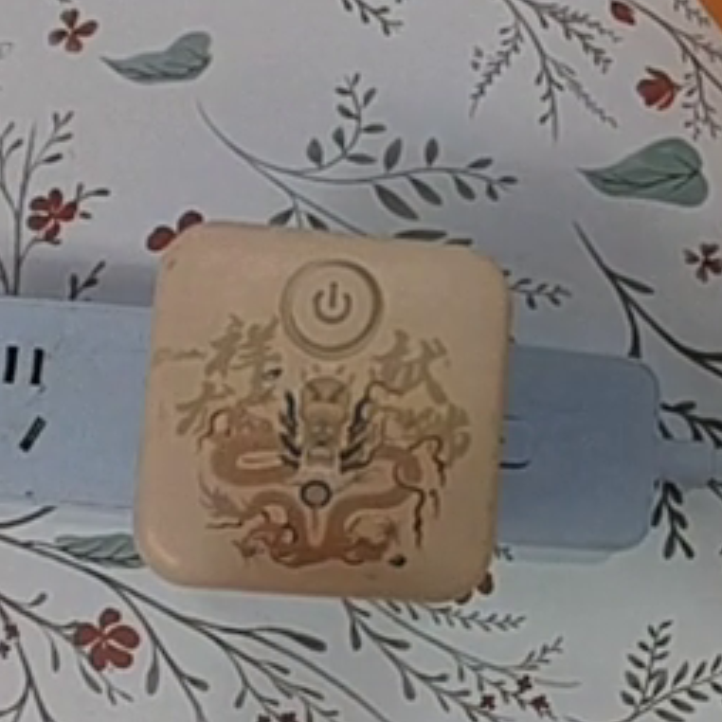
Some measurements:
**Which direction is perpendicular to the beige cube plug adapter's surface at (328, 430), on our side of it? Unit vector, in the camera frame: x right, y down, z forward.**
x=0.04, y=-0.12, z=-0.99

